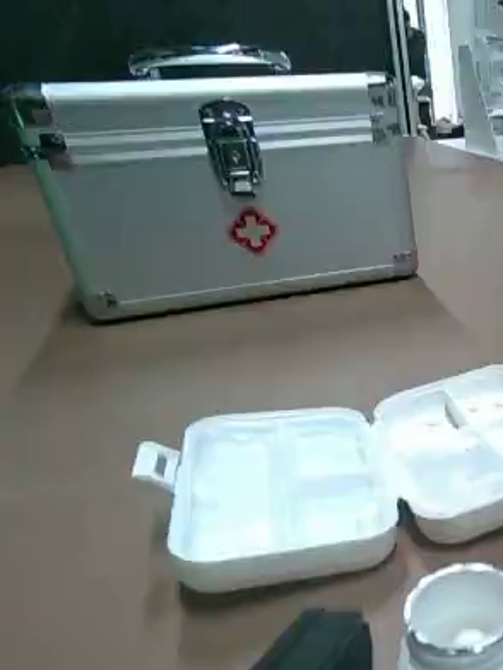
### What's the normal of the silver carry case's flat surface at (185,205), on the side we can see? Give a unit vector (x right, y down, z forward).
(0.04, 0.31, -0.95)

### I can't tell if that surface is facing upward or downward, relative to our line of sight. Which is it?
down

